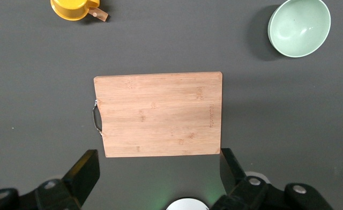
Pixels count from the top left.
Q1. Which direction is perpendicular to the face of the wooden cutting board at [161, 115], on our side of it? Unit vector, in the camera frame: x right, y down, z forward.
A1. [-0.01, 0.37, -0.93]

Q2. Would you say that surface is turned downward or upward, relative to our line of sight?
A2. Down.

